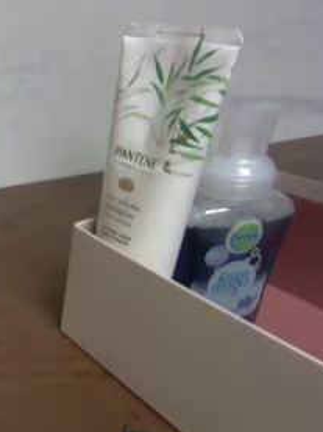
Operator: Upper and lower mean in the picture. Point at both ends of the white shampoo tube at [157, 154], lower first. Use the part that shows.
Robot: [130, 271] and [188, 21]
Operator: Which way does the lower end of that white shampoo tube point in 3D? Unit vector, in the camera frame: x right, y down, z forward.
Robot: [-0.18, 0.93, 0.32]
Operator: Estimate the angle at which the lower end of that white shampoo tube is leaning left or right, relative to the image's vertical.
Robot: Left by 13 degrees
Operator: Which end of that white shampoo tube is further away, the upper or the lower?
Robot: The lower end
